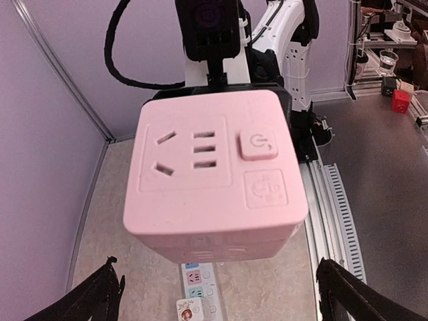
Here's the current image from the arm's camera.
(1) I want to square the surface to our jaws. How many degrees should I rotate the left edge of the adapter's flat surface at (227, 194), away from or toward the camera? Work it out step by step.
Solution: Normal (right, down, forward): (-0.10, -0.54, -0.83)
Line between the fingertips: (1.00, -0.02, -0.01)
Result: Turn it 5° toward the camera.
